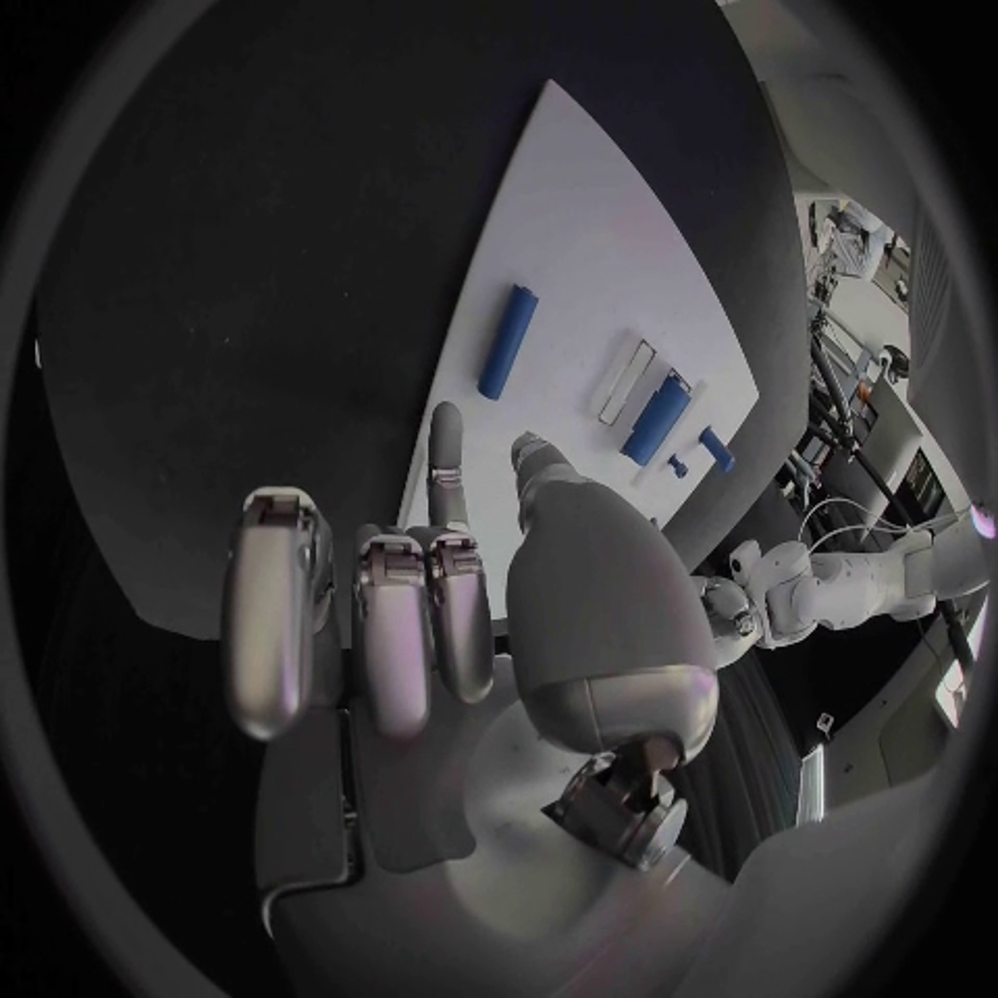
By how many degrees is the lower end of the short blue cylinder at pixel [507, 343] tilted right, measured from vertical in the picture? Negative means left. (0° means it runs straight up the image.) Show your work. Ends: lower [487, 397]; upper [527, 289]
Result: -21
